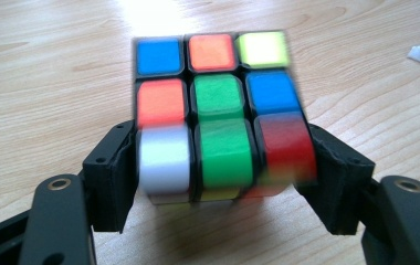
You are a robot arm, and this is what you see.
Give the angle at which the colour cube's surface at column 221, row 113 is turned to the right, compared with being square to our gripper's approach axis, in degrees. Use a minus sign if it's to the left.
-1
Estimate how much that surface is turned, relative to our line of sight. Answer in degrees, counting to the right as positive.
7
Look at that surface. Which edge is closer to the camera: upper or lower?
lower
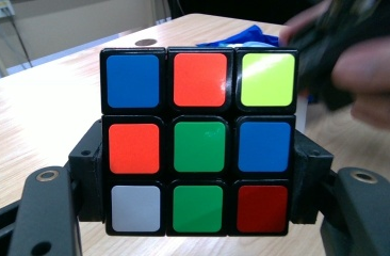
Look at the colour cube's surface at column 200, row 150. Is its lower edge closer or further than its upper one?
further
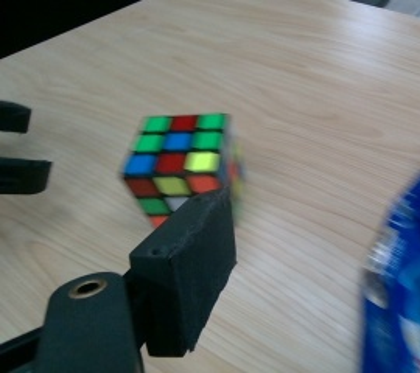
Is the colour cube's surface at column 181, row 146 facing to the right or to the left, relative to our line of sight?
left
